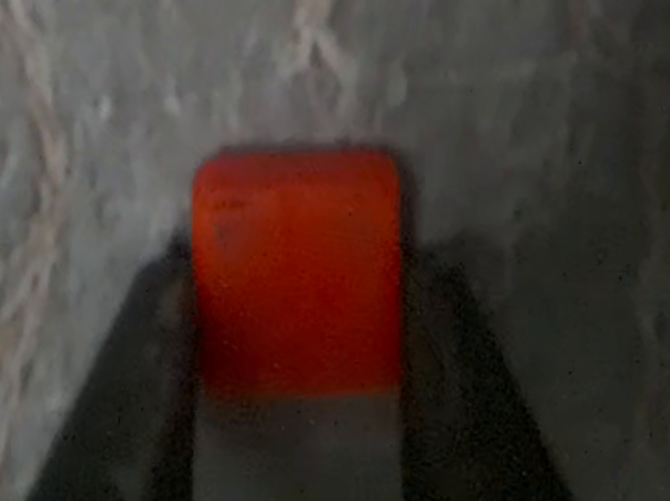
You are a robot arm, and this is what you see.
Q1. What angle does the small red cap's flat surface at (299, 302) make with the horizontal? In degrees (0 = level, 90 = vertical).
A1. 4°

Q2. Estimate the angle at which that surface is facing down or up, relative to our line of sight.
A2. Down by 31°

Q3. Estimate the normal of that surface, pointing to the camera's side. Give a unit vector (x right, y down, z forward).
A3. [0.01, 0.49, -0.87]

